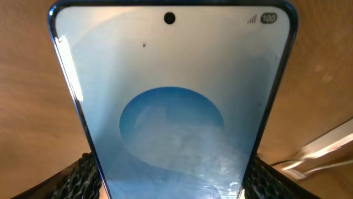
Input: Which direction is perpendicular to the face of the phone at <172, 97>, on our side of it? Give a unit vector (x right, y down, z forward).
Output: x=-0.01, y=0.47, z=-0.88
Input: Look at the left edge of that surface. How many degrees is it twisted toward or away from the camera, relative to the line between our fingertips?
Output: 0°.
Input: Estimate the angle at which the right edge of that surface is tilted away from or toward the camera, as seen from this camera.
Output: Toward by 2°.
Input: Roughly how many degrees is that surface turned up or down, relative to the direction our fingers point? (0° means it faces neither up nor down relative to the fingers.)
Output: Down by 2°.
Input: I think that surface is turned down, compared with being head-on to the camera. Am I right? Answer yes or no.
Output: Yes.
